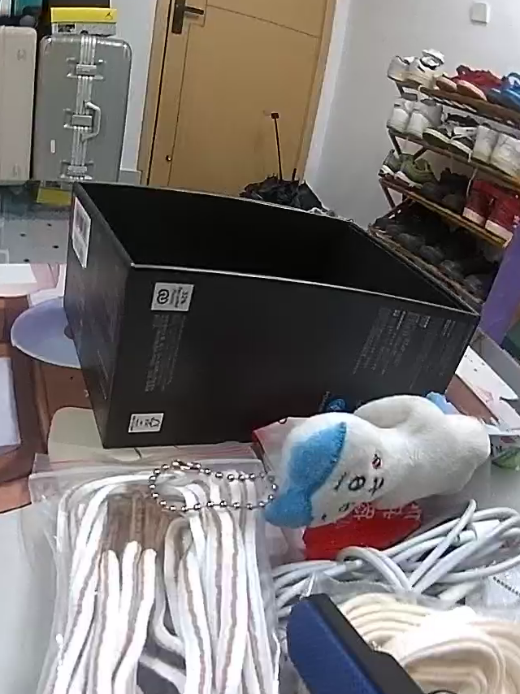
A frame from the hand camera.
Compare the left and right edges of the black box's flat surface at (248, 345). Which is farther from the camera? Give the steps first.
Normal (right, down, forward): x=0.44, y=0.53, z=-0.73
Result: The right edge.
